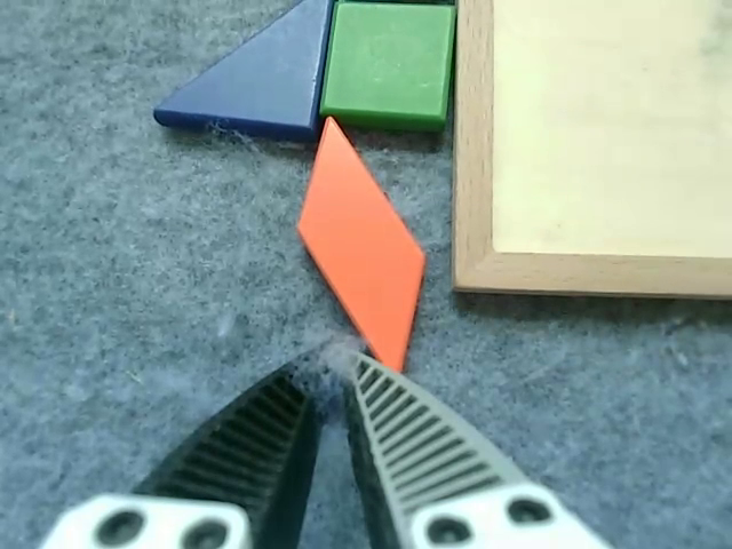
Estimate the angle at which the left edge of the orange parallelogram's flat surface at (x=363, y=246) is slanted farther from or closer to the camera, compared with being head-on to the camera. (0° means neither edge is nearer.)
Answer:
Farther from the camera by 1°.
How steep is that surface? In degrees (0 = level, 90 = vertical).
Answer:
3°.
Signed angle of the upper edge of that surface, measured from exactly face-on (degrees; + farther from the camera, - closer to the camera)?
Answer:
12
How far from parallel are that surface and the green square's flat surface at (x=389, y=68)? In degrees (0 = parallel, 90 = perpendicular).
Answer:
1°.
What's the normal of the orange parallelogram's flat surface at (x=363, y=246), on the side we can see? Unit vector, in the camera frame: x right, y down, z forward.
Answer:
x=-0.02, y=-0.16, z=-0.99
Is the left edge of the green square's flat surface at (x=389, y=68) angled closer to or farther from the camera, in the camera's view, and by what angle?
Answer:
0°.
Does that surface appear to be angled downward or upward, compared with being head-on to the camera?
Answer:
Upward.
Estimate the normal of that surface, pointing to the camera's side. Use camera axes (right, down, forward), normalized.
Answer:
x=-0.03, y=-0.17, z=-0.99
